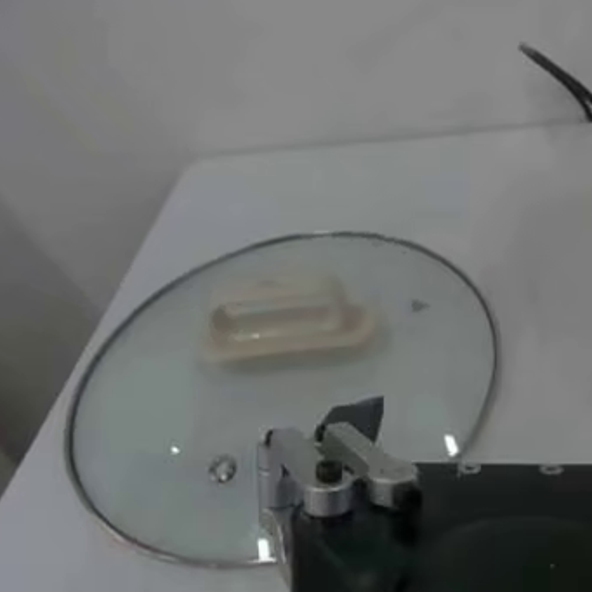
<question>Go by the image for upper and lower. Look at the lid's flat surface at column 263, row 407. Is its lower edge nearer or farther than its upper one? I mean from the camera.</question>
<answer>Nearer</answer>
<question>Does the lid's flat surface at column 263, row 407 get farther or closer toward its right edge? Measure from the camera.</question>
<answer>Closer</answer>
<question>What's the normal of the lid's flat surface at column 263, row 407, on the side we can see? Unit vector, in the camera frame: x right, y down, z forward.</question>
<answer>x=-0.19, y=-0.73, z=-0.65</answer>
